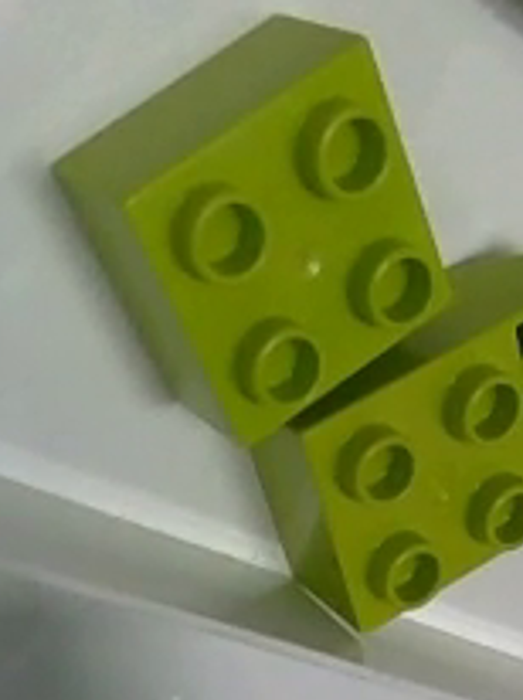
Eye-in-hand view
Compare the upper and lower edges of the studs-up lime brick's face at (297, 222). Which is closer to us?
The upper edge
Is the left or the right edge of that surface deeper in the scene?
The right edge
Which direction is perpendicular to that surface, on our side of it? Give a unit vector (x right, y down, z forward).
[0.45, 0.28, -0.85]
